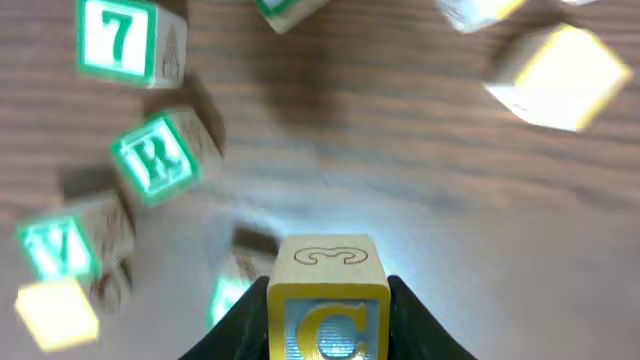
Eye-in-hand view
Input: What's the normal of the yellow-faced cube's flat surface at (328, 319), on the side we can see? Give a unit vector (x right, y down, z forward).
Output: [0.01, 0.21, -0.98]
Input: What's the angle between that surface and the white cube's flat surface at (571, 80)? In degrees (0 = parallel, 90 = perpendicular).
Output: 5 deg.
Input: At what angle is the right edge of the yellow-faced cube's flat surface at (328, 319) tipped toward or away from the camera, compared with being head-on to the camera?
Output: 2 deg away.
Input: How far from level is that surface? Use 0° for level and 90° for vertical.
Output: 3 deg.
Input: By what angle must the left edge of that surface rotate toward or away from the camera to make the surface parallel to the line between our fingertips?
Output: Turn it 1 deg away from the camera.
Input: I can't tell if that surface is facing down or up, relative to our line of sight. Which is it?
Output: Down.
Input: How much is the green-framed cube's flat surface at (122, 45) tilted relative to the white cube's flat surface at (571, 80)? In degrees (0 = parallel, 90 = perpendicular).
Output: 3 deg.
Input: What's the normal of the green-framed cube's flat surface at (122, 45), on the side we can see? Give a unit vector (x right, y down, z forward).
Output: [0.03, 0.26, -0.97]
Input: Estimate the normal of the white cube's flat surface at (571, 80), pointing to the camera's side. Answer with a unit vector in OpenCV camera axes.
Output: [0.00, 0.29, -0.96]
